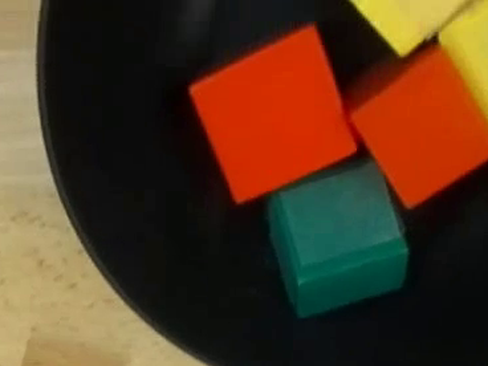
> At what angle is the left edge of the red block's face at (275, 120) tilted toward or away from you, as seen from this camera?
0 degrees
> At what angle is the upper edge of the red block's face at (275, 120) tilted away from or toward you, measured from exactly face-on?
9 degrees toward me
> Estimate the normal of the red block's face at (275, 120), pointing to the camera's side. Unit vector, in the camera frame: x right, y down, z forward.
x=-0.02, y=0.20, z=-0.98
